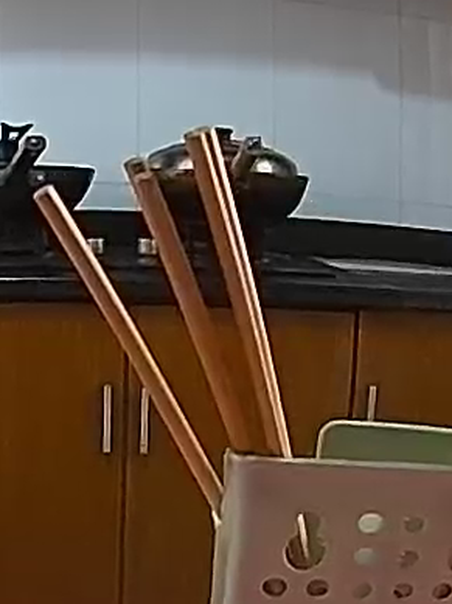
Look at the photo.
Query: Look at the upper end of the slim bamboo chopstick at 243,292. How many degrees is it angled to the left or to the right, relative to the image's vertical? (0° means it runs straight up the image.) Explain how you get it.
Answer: Ends: upper 198,128; lower 283,458
Result: to the left by 14°
